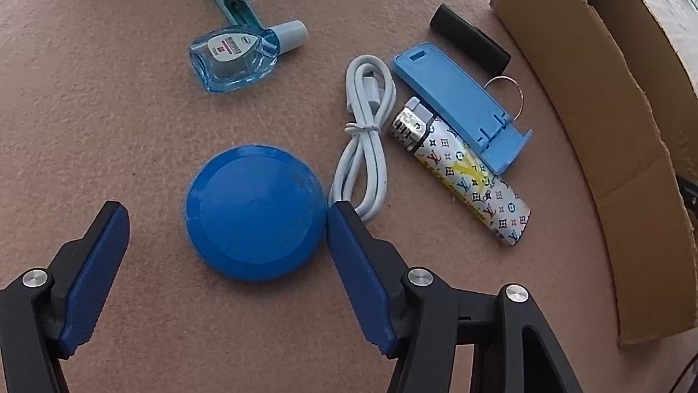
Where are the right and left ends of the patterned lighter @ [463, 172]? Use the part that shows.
[523, 234] and [398, 113]

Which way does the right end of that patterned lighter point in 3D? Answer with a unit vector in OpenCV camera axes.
(0.73, 0.69, -0.04)

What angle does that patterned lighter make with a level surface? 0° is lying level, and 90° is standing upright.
1 deg

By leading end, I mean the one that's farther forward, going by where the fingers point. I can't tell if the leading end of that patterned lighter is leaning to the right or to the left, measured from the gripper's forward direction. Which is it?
To the left

